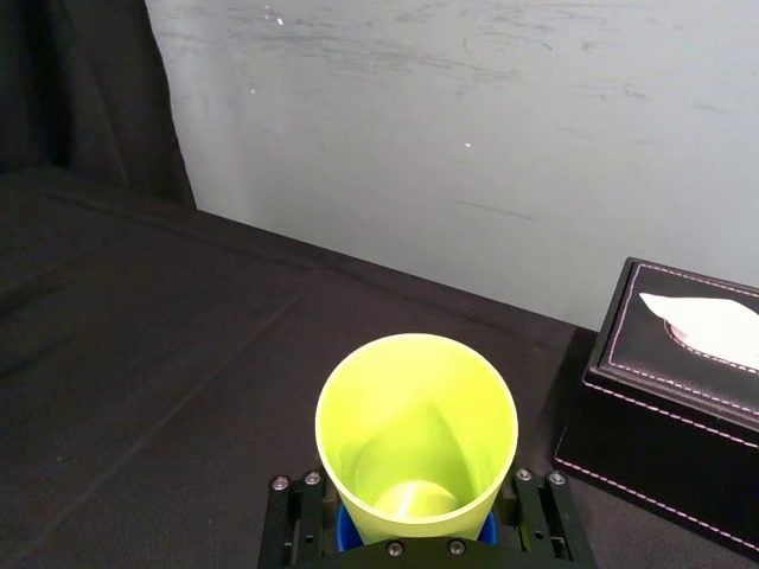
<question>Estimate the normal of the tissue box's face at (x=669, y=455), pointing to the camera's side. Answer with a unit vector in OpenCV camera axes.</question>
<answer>[-0.53, 0.52, -0.67]</answer>
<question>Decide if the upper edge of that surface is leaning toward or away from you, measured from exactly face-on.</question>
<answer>Toward me.</answer>
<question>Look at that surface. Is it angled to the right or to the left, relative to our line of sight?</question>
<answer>To the left.</answer>
